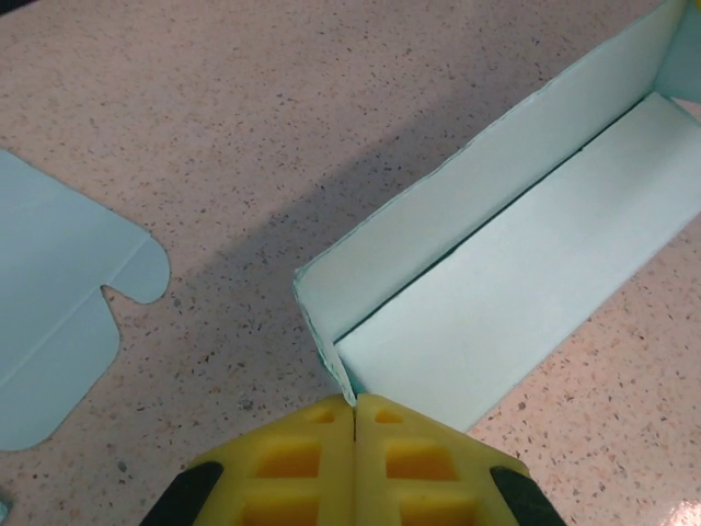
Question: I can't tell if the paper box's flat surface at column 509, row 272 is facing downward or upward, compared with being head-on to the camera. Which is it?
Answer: upward

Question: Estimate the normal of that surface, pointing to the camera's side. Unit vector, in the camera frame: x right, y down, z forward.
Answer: [0.01, -0.35, -0.94]

